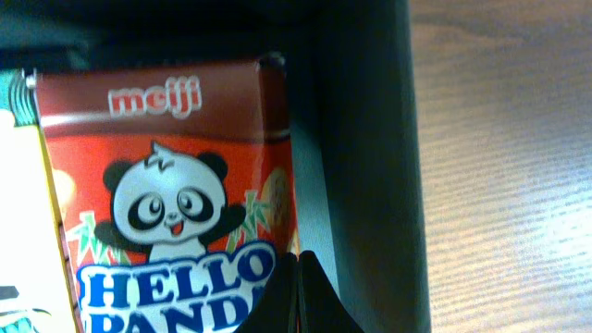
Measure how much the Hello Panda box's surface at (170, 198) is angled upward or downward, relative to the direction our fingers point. upward by 23 degrees
